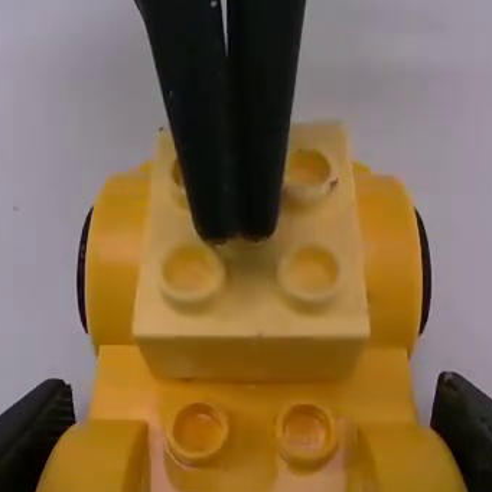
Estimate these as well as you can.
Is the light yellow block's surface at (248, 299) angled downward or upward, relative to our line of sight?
Upward.

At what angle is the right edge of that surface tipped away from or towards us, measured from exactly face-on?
2° towards us.

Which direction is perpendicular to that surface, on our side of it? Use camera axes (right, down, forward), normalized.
x=-0.03, y=-0.43, z=-0.90

